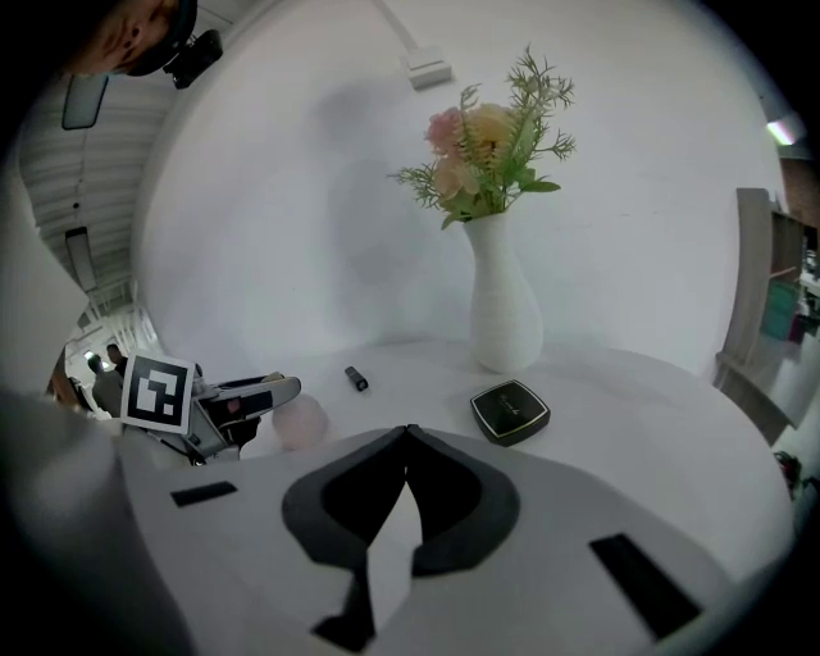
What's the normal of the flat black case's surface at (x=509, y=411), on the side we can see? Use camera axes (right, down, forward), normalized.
(-0.31, -0.88, -0.35)
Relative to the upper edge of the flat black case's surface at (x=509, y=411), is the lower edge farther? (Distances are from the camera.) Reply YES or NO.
NO
